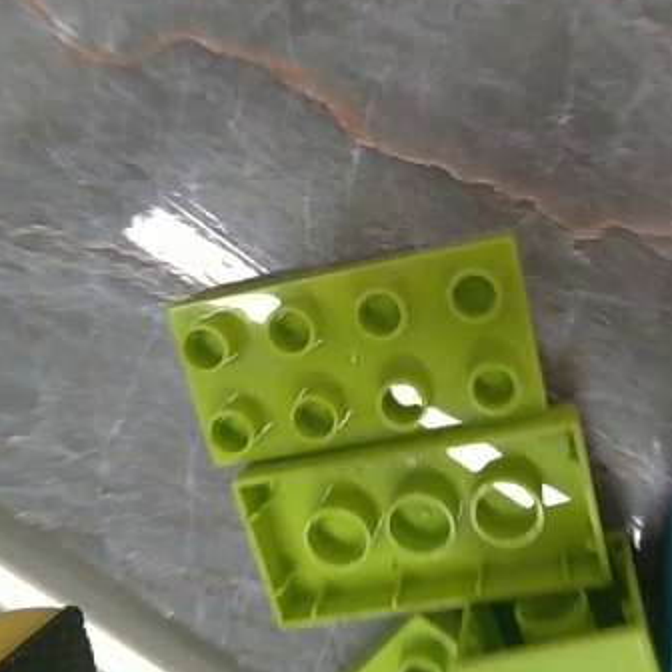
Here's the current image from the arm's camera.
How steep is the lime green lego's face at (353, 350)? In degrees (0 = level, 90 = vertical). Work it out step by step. Normal (right, down, forward): (-0.23, 0.28, -0.93)
Up: (-0.25, 0.26, -0.93)
Result: 2°.
